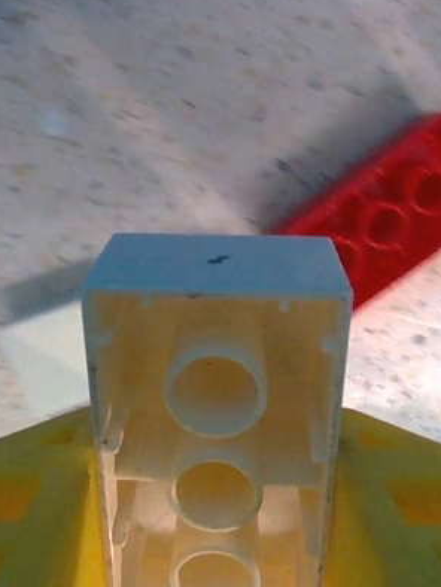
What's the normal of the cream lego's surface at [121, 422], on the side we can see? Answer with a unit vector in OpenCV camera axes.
[-0.06, 0.37, -0.93]
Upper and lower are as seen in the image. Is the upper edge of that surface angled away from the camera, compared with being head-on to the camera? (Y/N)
N
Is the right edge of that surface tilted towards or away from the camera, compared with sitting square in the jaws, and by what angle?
Towards by 4 degrees.
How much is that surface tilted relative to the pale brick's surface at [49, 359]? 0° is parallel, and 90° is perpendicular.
7 degrees.
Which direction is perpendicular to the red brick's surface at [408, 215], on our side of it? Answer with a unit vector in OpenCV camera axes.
[-0.04, 0.25, -0.97]
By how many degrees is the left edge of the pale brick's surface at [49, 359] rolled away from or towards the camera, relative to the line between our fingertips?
Towards by 1 degree.
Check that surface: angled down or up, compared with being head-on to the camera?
Down.
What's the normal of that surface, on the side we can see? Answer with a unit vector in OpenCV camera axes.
[0.02, 0.30, -0.95]
